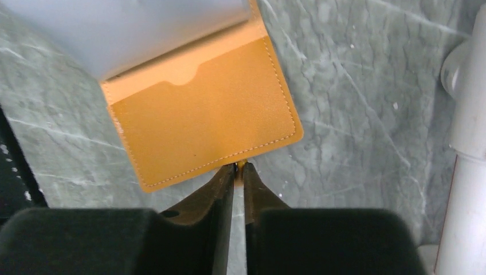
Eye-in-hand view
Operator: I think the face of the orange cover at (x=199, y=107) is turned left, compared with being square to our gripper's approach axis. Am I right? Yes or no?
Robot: yes
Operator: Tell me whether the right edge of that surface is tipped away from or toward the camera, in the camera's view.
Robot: toward the camera
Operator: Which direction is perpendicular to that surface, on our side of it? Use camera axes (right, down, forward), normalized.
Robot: x=-0.13, y=0.11, z=-0.99
